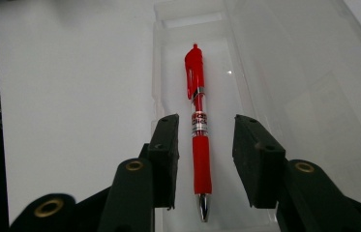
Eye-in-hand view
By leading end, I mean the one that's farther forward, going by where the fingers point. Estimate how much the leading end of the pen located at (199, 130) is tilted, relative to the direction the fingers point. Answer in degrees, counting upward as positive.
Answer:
43
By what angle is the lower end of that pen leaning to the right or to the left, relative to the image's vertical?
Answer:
4° right.
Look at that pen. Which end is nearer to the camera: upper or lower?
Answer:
Lower.
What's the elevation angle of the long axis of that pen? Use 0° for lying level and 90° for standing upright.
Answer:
0°.
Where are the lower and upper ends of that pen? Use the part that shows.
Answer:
(205, 221) and (193, 44)
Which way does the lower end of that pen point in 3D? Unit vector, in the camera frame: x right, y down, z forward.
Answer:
x=0.02, y=0.87, z=-0.49
